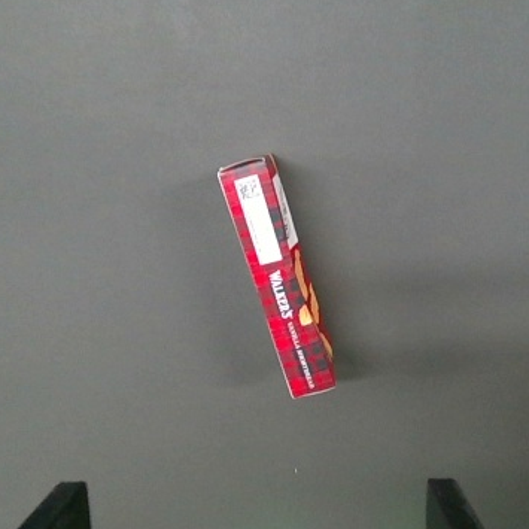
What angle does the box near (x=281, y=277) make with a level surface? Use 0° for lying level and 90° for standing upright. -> 7 degrees.
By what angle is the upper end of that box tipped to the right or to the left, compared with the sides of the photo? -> Left by 18 degrees.
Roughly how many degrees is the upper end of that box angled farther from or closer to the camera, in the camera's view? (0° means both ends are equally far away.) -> Closer by 22 degrees.
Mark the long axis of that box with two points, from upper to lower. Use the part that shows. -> (x=244, y=160) and (x=318, y=392)
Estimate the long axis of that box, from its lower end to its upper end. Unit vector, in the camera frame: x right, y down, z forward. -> [-0.29, -0.89, -0.34]
